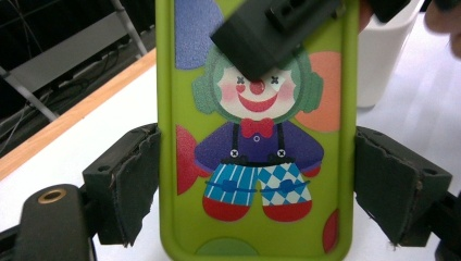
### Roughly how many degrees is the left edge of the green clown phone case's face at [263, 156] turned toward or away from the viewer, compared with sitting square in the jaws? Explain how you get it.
Normal (right, down, forward): x=-0.04, y=-0.01, z=-1.00
Line between the fingertips: x=1.00, y=0.00, z=0.00
Result: 2 deg away

